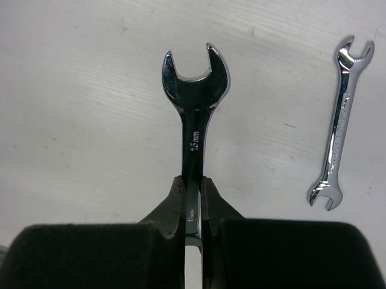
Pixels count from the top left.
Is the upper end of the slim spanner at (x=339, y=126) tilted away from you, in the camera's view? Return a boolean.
false
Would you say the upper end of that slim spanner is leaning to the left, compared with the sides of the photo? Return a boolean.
false
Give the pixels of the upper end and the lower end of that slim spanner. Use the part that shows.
(x=356, y=35) and (x=323, y=209)
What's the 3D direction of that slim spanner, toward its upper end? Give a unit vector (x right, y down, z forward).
(-0.04, -0.93, -0.36)
